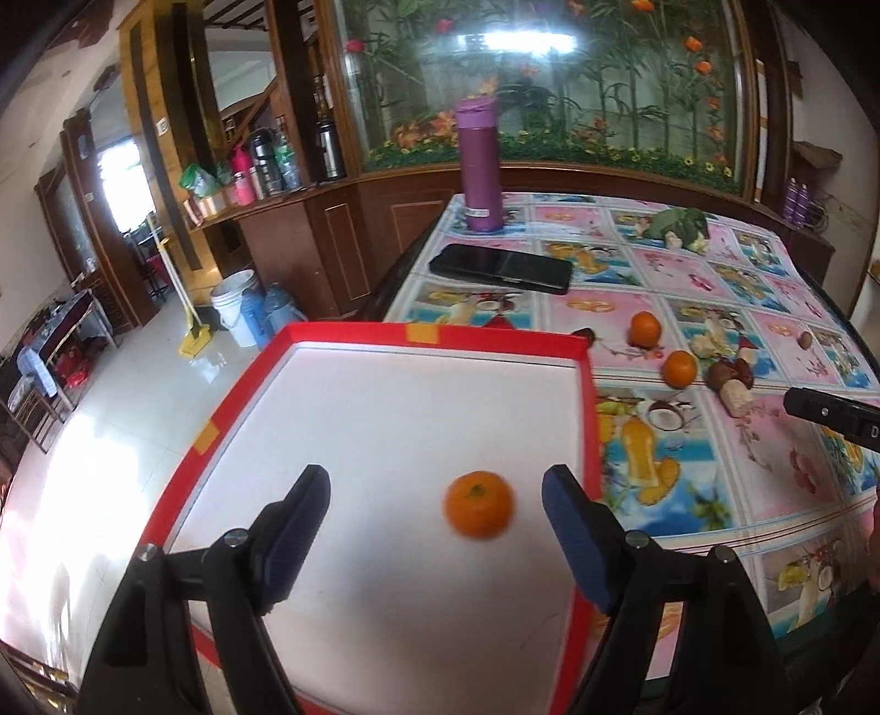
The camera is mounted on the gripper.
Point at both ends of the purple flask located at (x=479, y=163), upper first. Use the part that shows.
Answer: (x=470, y=95) and (x=486, y=233)
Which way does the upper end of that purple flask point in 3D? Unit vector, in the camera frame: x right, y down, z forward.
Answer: [-0.14, -0.75, -0.65]
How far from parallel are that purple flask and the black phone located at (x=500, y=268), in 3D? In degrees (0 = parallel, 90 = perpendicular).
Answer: 86 degrees
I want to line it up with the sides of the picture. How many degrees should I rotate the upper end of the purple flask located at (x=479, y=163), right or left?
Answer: turn it 7 degrees right
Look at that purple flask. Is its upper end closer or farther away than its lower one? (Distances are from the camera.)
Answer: closer
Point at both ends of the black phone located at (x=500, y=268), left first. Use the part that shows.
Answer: (x=429, y=257) and (x=570, y=283)
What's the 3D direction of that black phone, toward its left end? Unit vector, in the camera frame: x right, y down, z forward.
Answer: [-0.89, -0.25, 0.37]
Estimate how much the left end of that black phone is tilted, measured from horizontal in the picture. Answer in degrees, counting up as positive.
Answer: 10
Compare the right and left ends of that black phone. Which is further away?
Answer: left
